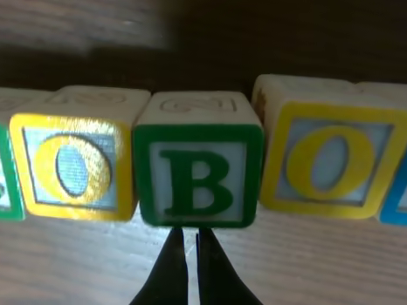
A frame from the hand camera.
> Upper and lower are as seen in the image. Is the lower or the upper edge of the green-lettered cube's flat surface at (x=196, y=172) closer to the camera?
the upper edge
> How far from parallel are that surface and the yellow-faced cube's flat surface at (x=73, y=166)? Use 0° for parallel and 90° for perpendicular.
1 degree
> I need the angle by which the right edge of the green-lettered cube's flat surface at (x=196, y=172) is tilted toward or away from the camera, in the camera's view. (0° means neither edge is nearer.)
1 degree toward the camera
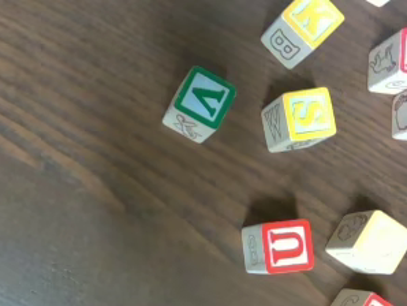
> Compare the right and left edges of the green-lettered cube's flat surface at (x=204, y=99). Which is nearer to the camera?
the left edge
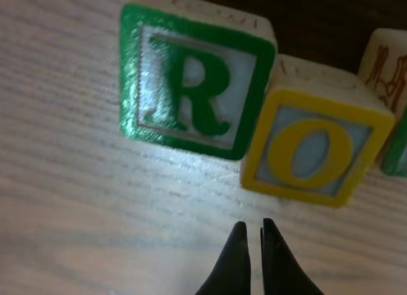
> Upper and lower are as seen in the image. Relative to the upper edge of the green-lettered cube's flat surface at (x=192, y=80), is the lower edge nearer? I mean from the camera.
no
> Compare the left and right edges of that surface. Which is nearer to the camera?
the right edge
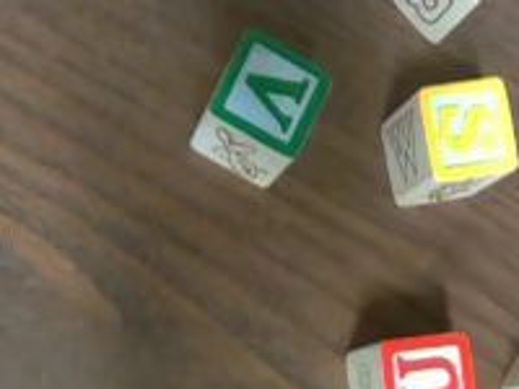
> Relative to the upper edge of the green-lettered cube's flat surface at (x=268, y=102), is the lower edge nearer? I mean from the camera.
yes
